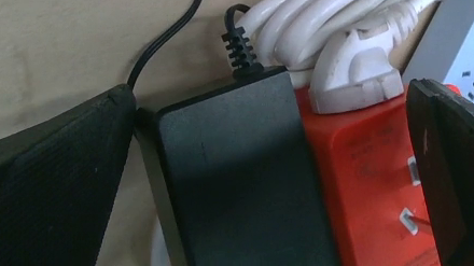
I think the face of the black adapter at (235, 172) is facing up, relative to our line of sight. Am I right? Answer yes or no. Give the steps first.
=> Normal (right, down, forward): [0.31, 0.10, -0.95]
Result: no
